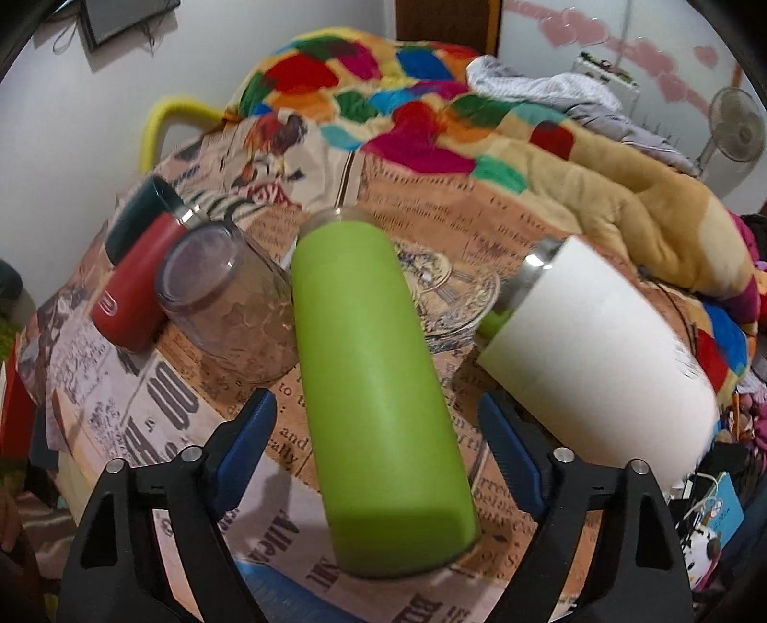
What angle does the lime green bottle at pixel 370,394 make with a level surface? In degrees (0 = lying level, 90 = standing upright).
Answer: 4°
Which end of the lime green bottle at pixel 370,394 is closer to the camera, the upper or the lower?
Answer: lower
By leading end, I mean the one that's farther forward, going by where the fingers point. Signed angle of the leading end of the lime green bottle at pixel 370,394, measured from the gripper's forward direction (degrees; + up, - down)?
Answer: 44
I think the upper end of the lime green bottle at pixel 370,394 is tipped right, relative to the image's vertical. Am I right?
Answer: no
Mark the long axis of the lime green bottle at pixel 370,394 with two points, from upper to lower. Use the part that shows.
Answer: 333,208 and 411,574
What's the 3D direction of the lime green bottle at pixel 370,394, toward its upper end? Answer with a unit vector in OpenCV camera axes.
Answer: [-0.22, -0.83, 0.51]
